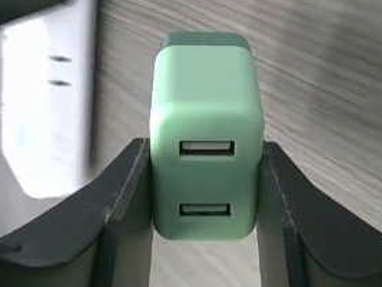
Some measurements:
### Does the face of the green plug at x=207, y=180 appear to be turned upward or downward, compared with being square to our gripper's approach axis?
up

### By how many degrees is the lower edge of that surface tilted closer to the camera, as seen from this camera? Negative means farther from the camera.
-34

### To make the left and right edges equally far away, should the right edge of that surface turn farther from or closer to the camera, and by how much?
turn it 2° closer to the camera

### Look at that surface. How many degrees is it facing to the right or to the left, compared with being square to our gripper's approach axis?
3° right

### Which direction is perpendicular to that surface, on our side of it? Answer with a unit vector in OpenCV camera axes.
x=0.01, y=0.51, z=-0.86

